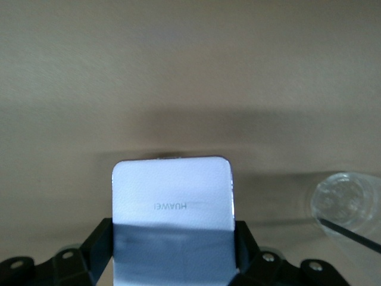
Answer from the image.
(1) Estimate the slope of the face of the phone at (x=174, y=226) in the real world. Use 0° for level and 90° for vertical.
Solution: 19 degrees.
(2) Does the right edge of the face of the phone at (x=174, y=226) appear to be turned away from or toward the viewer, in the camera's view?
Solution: Toward the viewer.
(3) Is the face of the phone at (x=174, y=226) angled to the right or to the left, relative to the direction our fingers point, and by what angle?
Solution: 5 degrees to the left.
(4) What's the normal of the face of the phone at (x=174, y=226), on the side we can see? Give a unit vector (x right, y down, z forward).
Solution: x=-0.09, y=-0.13, z=-0.99
